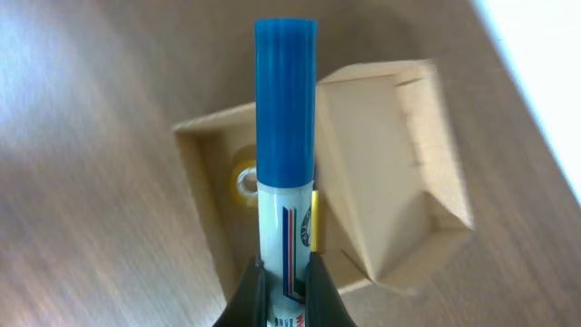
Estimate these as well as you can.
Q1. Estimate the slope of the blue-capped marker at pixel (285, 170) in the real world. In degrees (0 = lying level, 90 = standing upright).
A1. 12°

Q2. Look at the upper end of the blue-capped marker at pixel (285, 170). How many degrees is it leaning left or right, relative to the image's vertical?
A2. 0°

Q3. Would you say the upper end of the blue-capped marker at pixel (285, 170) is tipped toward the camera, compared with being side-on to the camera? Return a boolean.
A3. true

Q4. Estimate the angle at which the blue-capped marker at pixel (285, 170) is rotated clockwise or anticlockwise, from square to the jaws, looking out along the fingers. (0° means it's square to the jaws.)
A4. 0°

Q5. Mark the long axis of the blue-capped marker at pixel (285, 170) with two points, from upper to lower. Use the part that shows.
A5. (285, 19) and (286, 325)

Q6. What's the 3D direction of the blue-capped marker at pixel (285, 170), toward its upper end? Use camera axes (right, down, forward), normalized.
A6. (0.00, -0.98, -0.22)

